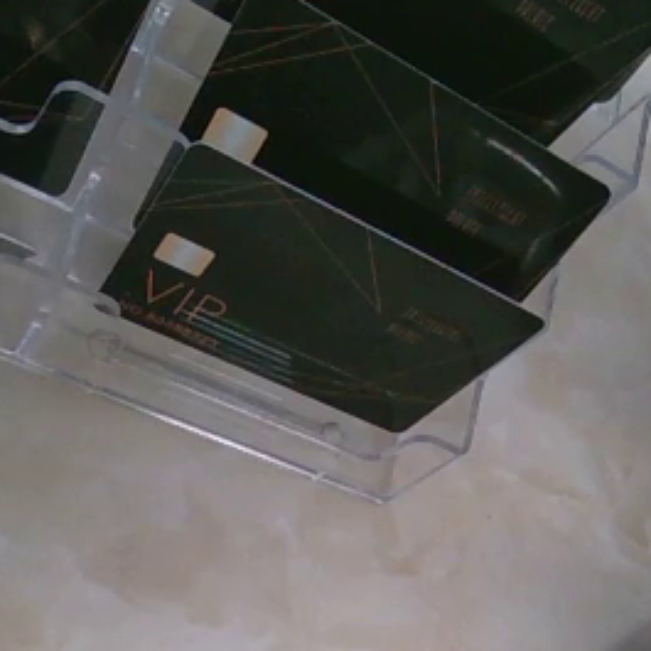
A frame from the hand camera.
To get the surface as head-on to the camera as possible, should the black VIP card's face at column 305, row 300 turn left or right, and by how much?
Turn it right by 7°
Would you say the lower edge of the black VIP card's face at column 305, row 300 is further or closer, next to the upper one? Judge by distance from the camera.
Further
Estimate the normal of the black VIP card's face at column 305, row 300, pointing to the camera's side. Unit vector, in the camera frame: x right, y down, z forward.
[-0.07, 0.76, -0.65]
